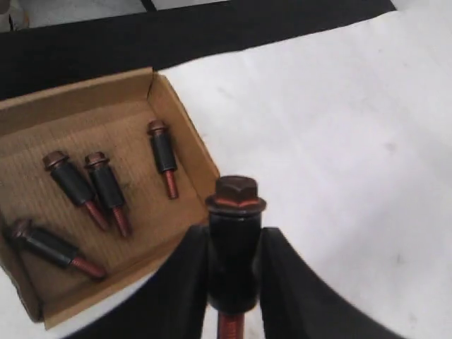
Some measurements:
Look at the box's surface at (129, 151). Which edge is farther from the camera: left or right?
right

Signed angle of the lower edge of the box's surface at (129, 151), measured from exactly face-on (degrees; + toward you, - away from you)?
18

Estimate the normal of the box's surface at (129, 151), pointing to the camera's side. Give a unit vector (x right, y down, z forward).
x=0.43, y=-0.27, z=-0.87

